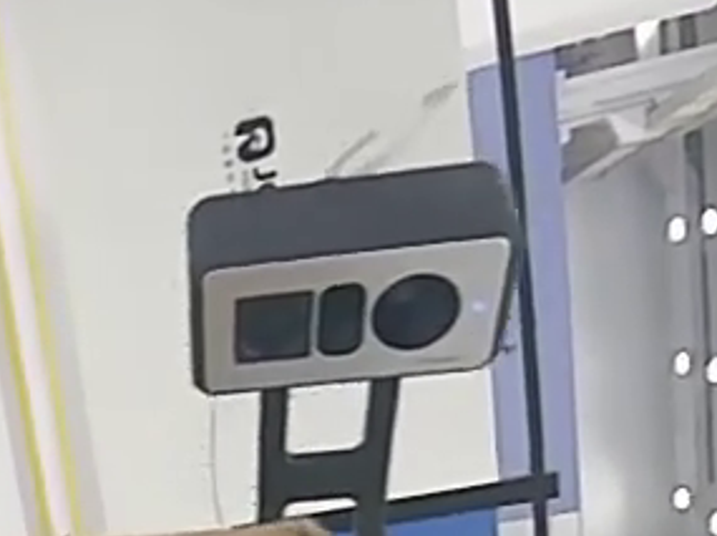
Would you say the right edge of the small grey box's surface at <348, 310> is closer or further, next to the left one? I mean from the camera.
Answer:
further
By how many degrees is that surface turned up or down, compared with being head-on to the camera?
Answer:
31 deg down
